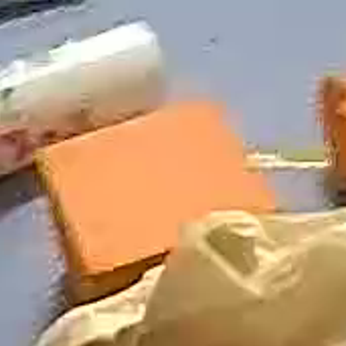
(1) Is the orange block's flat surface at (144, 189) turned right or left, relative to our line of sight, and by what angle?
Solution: left by 9 degrees
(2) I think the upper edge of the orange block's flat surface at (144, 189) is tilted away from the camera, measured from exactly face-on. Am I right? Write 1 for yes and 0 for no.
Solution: 1
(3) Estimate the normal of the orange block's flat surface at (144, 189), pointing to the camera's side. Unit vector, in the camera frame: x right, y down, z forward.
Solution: x=-0.10, y=-0.70, z=-0.71
